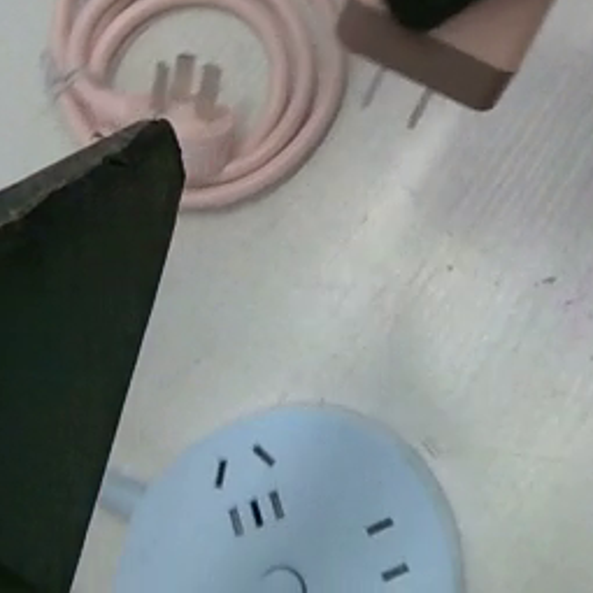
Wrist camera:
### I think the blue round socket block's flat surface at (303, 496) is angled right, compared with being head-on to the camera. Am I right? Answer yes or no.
no

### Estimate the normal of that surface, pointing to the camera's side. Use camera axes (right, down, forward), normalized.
(-0.22, -0.10, -0.97)

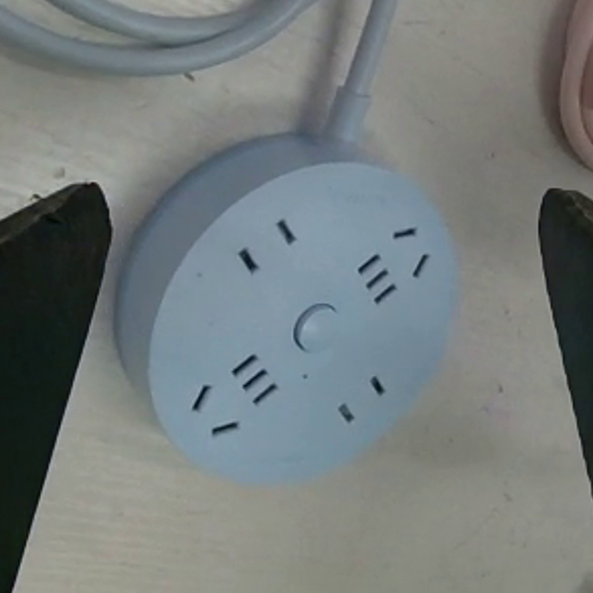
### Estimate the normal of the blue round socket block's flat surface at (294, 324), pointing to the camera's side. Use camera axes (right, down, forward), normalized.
(0.45, 0.41, -0.79)

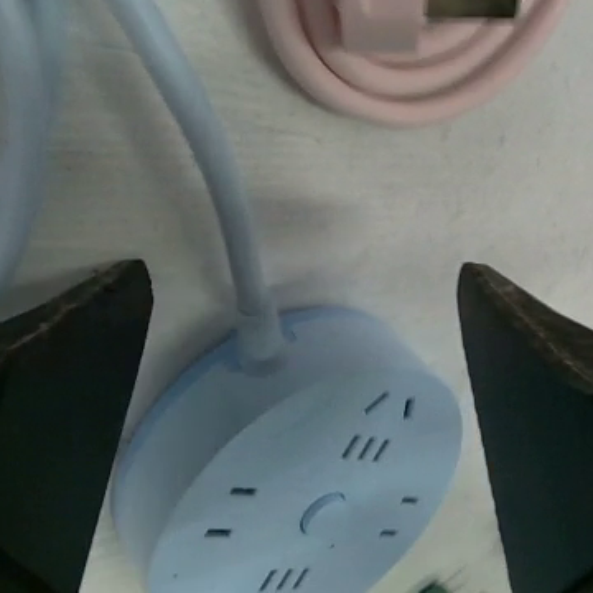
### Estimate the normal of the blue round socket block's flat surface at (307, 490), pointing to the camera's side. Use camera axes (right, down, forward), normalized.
(0.44, 0.51, -0.74)

